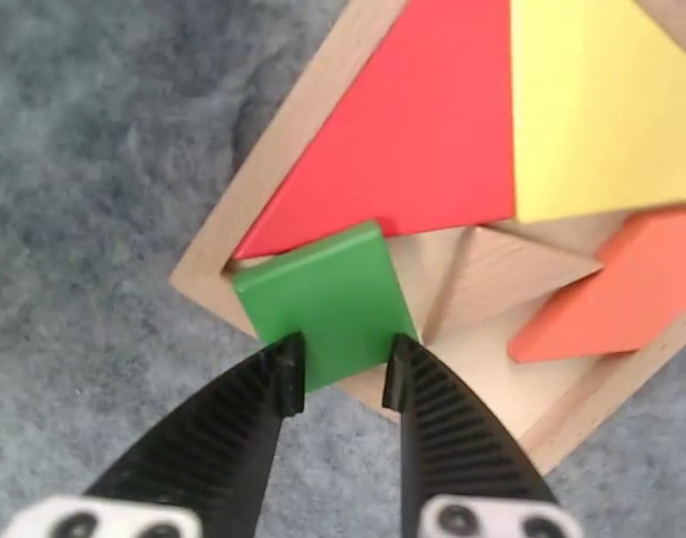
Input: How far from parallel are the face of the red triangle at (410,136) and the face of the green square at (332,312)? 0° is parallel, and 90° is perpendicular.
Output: 3°.
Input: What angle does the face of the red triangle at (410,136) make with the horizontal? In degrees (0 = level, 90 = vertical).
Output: 0°.
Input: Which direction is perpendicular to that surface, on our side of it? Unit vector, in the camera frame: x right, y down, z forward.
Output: [0.03, 0.33, -0.95]
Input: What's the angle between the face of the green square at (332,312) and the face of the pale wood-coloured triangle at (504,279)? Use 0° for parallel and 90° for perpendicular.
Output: 6°.
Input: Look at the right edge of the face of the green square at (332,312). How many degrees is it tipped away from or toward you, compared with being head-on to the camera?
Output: 2° away.
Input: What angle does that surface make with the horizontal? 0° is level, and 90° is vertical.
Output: 3°.
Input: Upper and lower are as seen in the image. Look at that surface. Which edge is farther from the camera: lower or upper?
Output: Lower.
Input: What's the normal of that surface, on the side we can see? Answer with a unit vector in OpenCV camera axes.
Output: [0.04, 0.37, -0.93]
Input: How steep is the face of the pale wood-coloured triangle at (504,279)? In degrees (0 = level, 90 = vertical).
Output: 5°.
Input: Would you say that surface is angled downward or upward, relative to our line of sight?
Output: Down.
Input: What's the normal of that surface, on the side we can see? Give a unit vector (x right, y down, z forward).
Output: [-0.06, 0.36, -0.93]
